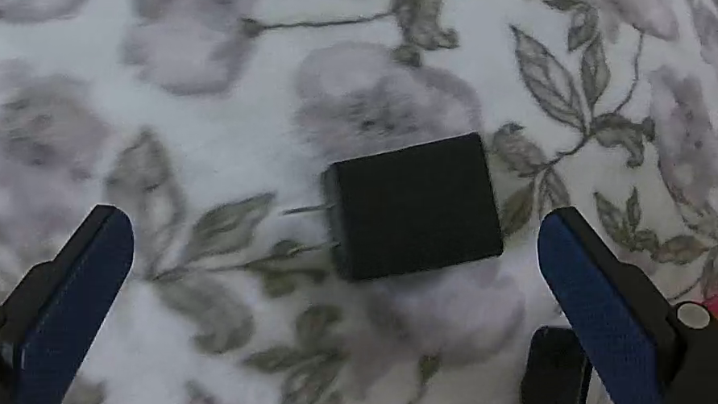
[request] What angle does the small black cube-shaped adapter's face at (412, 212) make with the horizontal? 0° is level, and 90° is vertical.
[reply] 5 degrees
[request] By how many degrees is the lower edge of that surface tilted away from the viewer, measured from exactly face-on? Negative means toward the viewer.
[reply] -5
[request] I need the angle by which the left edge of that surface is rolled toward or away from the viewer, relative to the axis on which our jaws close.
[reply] 6 degrees toward
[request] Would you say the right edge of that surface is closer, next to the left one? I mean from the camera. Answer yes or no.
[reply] No
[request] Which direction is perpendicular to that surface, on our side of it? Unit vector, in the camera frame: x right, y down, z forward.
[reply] [0.17, -0.09, -0.98]
